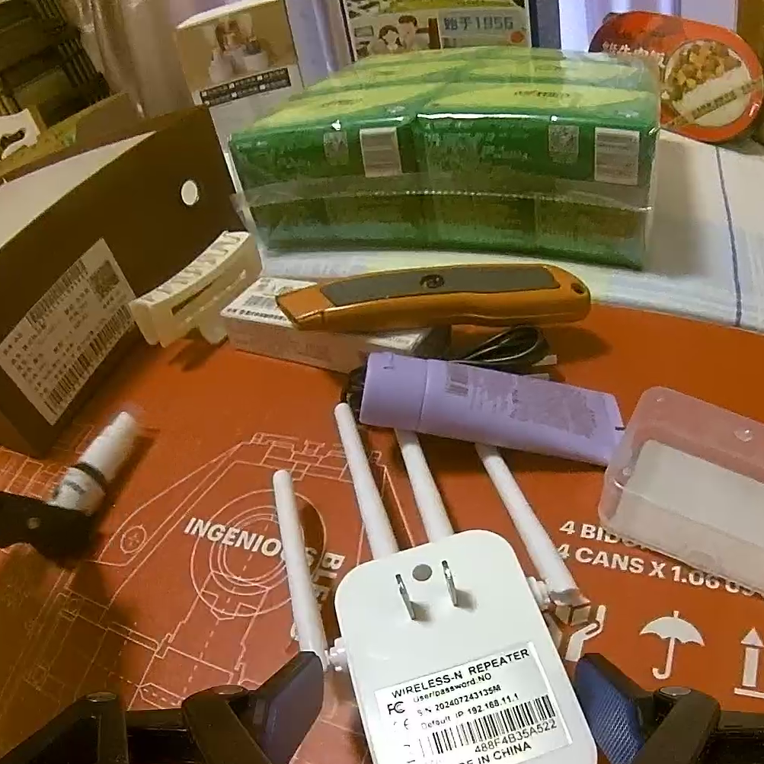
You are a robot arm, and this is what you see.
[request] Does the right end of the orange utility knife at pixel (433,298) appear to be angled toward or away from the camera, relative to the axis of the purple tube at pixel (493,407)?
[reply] Toward.
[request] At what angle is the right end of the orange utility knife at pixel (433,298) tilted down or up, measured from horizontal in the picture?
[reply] Up by 3 degrees.
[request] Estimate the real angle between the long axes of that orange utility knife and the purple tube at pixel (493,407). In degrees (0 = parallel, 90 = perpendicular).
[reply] 18 degrees.
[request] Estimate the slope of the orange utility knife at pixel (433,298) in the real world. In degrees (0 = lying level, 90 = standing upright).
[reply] 5 degrees.
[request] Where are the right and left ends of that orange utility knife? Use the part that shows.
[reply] (589,294) and (277,313)
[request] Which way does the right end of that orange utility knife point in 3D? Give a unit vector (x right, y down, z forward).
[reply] [0.99, -0.07, -0.10]
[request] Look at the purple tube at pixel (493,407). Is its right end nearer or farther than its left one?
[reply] Farther.
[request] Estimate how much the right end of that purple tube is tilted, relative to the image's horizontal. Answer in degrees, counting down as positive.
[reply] 10
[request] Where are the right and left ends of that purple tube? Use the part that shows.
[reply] (622,432) and (363,386)
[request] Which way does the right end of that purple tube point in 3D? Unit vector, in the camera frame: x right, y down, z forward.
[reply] [0.98, 0.15, 0.11]
